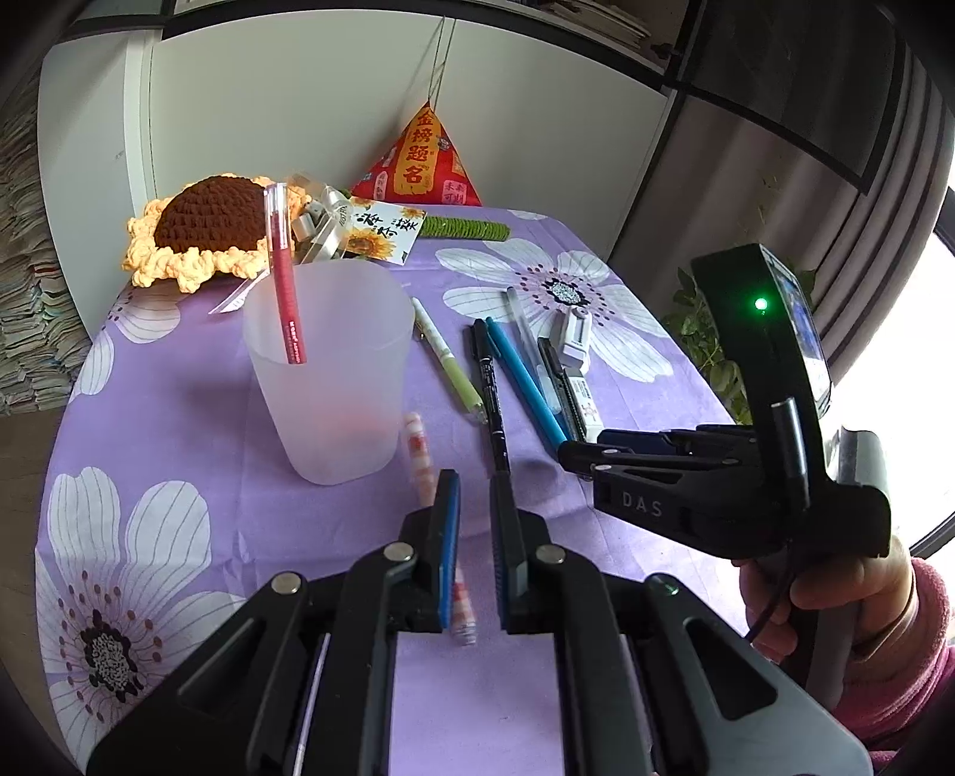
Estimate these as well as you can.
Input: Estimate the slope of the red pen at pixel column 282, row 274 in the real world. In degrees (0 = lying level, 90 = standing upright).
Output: 59°
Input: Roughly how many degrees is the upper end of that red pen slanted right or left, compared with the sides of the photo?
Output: 8° left
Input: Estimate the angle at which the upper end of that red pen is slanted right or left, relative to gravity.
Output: 2° left
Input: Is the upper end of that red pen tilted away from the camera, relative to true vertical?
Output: yes
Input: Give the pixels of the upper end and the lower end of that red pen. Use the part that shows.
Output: column 274, row 183 and column 299, row 365
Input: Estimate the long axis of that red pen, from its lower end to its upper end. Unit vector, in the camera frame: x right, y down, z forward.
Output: (-0.07, -0.92, -0.38)
